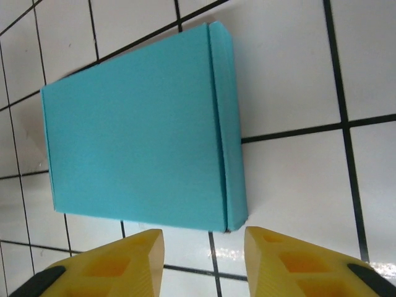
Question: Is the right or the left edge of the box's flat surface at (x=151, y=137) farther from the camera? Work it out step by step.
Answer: Normal (right, down, forward): [-0.50, 0.05, -0.86]
Result: Left.

